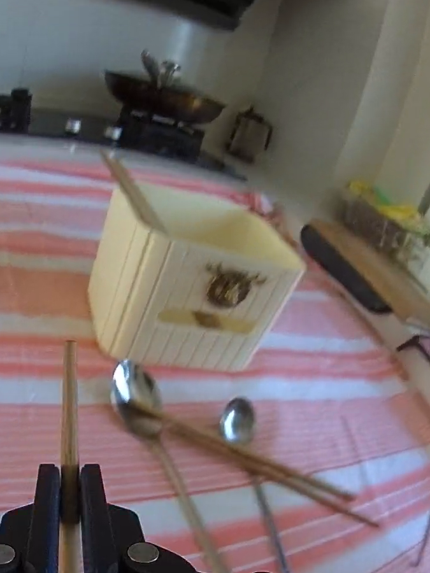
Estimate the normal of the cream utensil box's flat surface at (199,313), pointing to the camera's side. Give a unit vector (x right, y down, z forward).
[0.32, 0.57, -0.76]
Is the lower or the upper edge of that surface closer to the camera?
upper
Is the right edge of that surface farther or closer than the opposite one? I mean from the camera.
farther
